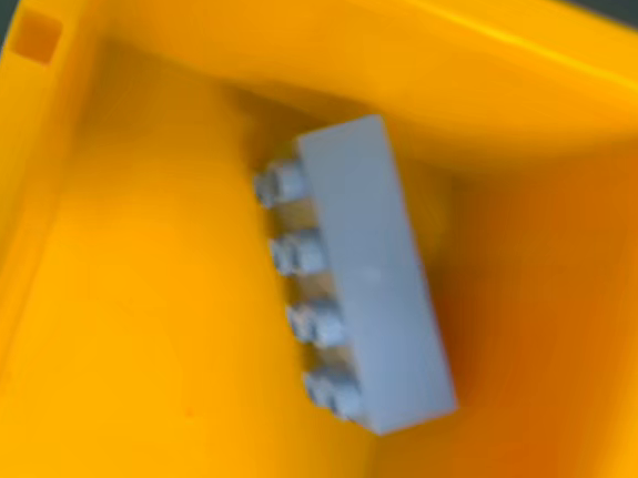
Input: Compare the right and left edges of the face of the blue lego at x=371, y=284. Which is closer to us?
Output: Left
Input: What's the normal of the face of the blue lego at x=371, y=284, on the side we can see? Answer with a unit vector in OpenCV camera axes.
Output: x=0.30, y=-0.03, z=-0.95
